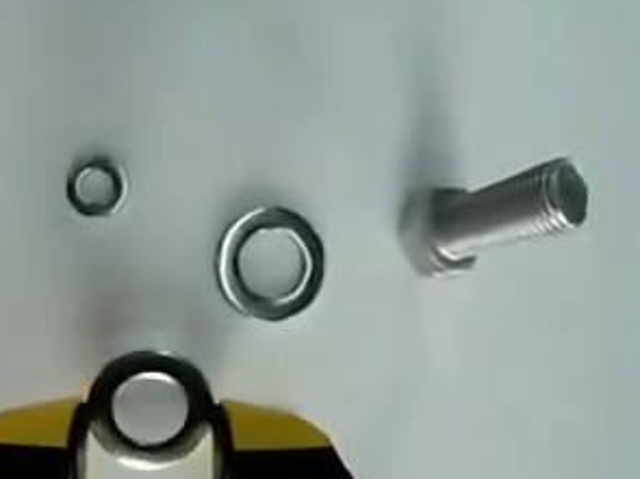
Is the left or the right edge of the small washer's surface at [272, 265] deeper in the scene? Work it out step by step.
Normal (right, down, forward): [0.37, -0.15, -0.92]
Result: Right
